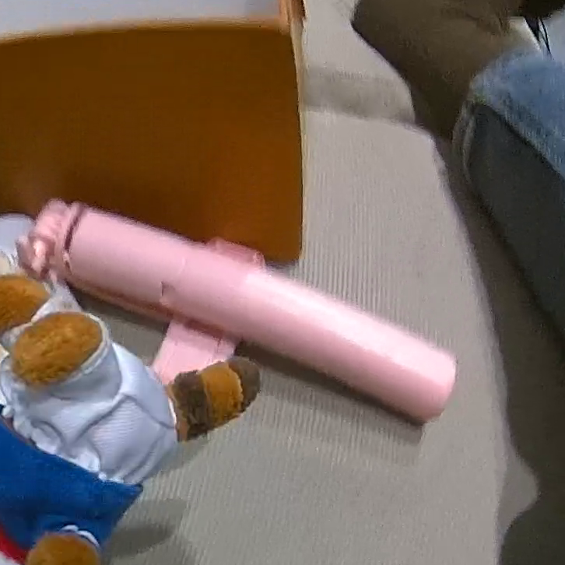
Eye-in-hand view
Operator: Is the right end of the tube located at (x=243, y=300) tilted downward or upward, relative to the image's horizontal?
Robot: Downward.
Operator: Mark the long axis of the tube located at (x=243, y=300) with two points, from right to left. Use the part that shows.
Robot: (x=451, y=393) and (x=23, y=228)
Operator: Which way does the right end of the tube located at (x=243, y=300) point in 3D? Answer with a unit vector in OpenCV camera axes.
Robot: [0.94, 0.33, -0.04]
